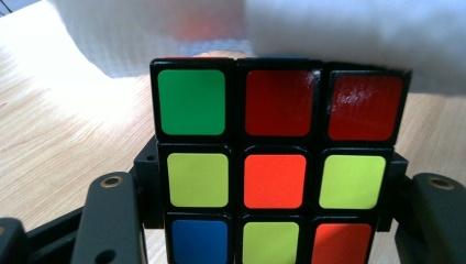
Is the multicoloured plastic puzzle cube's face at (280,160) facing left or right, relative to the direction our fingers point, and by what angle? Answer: left by 2°
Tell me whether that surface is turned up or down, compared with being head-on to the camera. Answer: down
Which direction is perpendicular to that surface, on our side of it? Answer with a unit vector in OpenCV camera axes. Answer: [-0.03, 0.23, -0.97]
